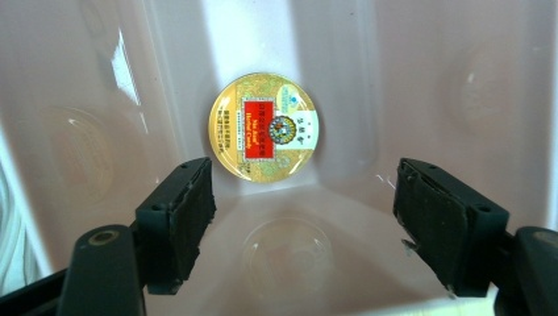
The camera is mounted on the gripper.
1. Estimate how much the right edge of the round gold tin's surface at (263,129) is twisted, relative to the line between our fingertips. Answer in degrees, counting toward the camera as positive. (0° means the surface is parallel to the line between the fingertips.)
-3
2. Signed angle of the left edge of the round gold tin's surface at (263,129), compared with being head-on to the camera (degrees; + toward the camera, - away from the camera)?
0
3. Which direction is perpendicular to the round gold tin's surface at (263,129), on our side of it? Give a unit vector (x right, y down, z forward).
(0.05, 0.20, -0.98)
